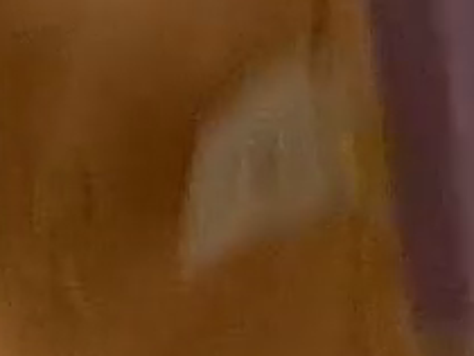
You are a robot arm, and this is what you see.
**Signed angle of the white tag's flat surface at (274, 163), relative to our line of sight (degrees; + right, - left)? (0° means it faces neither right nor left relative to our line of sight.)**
-7

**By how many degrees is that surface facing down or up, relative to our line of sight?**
6 degrees down

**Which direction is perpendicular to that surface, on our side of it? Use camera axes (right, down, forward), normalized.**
(-0.15, 0.12, -0.98)

